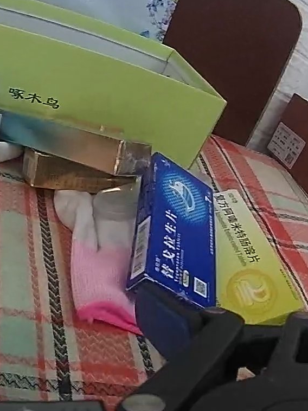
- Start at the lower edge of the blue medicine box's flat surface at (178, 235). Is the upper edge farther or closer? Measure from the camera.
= Farther.
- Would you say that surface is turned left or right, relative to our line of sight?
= Right.
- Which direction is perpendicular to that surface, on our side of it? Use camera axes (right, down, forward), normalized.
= x=0.62, y=-0.54, z=-0.57
